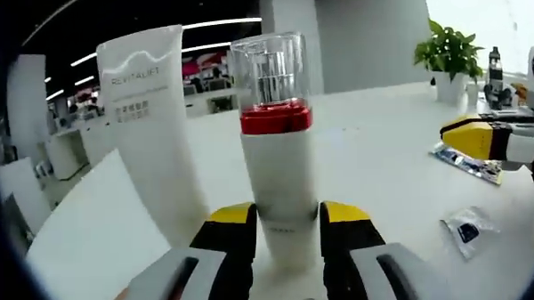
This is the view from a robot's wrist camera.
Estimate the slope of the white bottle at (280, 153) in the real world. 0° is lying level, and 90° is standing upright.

88°

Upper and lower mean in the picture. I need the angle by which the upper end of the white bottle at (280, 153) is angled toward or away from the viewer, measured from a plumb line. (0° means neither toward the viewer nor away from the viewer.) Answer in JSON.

{"direction": "away", "degrees": 2}

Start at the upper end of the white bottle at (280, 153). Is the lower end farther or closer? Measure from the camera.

farther

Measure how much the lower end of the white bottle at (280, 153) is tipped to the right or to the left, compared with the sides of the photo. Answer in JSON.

{"direction": "right", "degrees": 7}

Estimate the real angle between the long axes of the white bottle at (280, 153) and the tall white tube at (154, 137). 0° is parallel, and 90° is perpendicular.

3°

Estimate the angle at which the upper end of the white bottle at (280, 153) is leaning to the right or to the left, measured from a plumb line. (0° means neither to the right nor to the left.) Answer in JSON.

{"direction": "right", "degrees": 1}

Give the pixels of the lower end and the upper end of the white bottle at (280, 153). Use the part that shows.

(295, 270) and (267, 34)

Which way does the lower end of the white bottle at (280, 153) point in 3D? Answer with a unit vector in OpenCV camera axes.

(0.12, 0.93, 0.35)

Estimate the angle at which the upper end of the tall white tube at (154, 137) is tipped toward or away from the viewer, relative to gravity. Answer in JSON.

{"direction": "away", "degrees": 1}

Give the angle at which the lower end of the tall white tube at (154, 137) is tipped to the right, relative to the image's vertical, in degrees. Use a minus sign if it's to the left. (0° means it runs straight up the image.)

11

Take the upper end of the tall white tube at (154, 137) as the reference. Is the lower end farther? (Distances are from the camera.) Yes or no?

yes

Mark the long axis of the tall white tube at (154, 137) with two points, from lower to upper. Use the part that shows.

(189, 243) and (148, 26)

